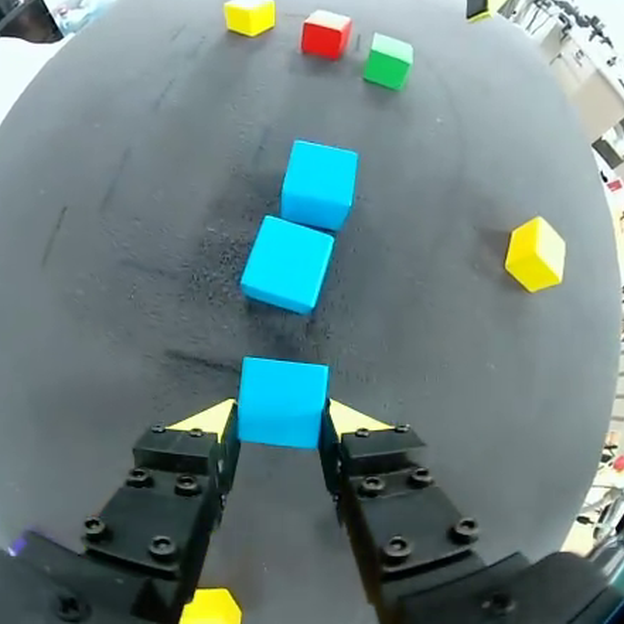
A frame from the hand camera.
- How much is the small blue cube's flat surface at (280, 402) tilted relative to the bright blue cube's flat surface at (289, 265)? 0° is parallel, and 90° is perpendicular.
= 6 deg
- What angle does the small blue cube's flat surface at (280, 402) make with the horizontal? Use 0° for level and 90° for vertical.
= 6 deg
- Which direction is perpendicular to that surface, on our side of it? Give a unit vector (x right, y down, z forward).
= x=0.08, y=-0.21, z=-0.97
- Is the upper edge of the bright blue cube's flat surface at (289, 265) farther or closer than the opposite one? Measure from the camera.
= farther
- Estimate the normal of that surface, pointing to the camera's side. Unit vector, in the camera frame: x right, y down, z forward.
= x=0.13, y=-0.11, z=-0.98
